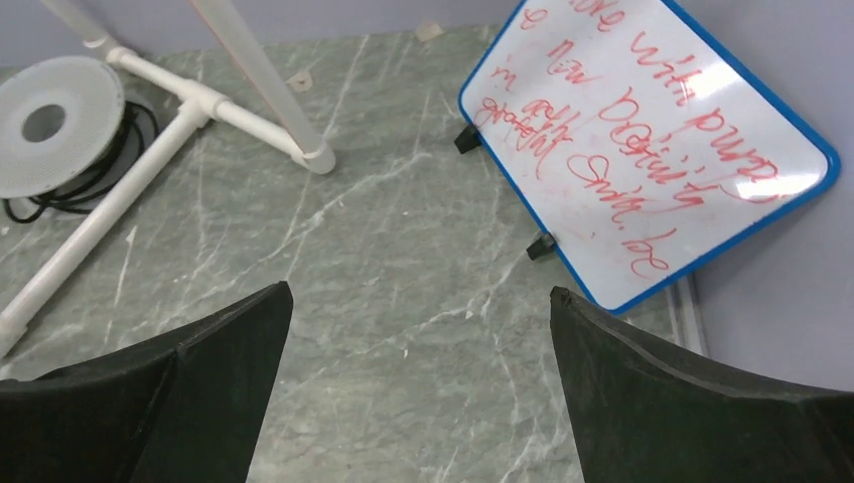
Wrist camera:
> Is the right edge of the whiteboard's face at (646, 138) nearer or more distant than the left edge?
Nearer
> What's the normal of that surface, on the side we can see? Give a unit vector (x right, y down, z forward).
[-0.76, 0.11, -0.64]
